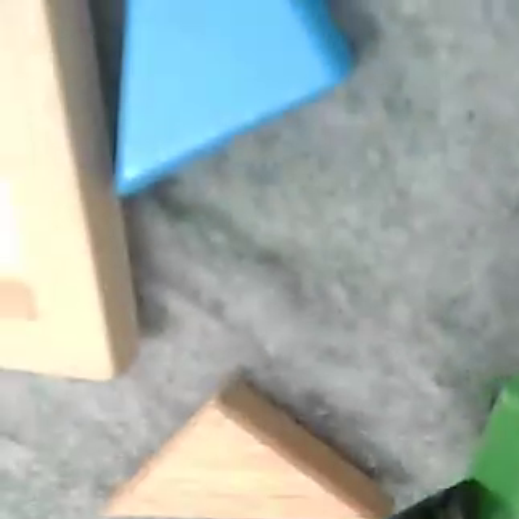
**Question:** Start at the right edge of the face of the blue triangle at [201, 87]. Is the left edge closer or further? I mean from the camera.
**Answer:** Further

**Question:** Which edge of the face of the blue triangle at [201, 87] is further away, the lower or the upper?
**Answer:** The lower edge

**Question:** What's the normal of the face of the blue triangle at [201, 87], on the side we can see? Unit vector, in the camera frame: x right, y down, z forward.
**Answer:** (-0.33, 0.40, -0.85)

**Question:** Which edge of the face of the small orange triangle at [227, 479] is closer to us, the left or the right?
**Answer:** The right edge

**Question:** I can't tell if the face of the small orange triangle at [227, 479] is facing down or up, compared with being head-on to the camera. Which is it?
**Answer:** Down

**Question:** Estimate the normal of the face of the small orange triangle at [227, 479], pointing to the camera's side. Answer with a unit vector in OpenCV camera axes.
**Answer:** (-0.33, 0.39, -0.86)

